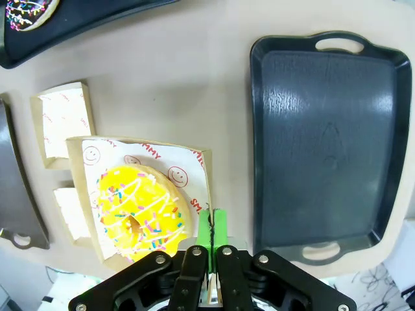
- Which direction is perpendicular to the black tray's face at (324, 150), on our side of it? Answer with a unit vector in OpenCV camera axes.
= [-0.07, 0.33, -0.94]
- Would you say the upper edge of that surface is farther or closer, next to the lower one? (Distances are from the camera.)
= Closer
